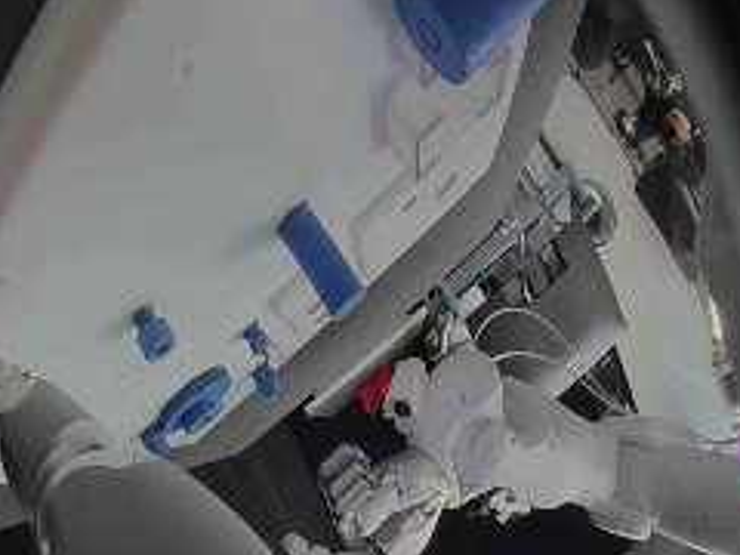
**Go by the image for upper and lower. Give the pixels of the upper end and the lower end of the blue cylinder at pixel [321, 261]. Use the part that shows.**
[288, 213] and [352, 310]

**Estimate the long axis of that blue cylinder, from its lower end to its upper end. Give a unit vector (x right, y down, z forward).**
x=-0.61, y=-0.76, z=0.22

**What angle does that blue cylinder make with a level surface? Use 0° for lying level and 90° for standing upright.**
88 degrees.

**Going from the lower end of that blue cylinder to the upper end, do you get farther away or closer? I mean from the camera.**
Farther away.

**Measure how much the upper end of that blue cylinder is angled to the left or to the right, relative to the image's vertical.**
Left by 33 degrees.

